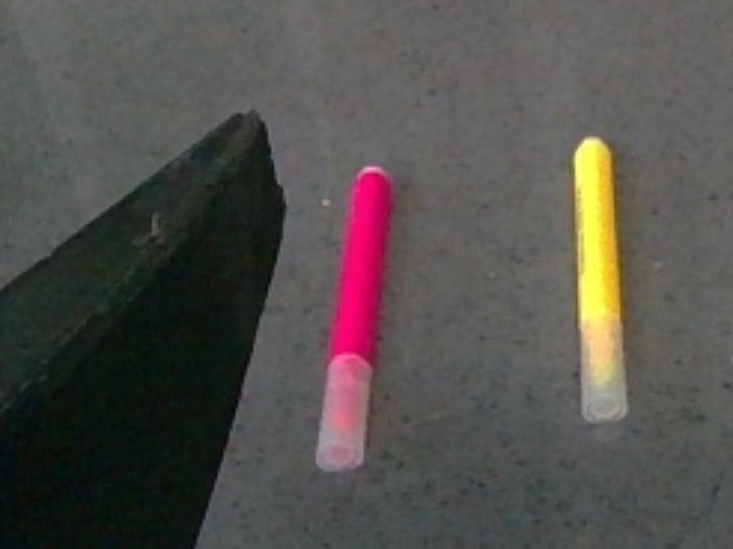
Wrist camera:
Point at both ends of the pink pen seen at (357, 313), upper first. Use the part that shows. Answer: (375, 168) and (338, 470)
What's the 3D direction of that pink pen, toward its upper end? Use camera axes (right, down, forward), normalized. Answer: [0.07, -0.76, 0.65]
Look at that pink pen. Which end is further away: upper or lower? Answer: Upper.
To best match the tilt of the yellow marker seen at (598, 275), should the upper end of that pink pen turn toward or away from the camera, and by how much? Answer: Turn it 1° away from the camera.
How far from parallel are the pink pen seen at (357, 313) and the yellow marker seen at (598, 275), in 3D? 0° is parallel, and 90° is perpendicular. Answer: 2°.
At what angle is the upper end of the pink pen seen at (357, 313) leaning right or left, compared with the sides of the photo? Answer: 7° right.
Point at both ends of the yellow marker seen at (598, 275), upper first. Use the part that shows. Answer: (592, 138) and (605, 422)
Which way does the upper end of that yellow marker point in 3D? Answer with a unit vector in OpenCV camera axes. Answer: [0.10, -0.74, 0.66]
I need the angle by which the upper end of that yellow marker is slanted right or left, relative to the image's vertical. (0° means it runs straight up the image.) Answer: 3° left.
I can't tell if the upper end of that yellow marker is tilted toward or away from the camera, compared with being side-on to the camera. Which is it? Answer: Away.
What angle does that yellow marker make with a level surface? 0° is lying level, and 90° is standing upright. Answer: 2°.
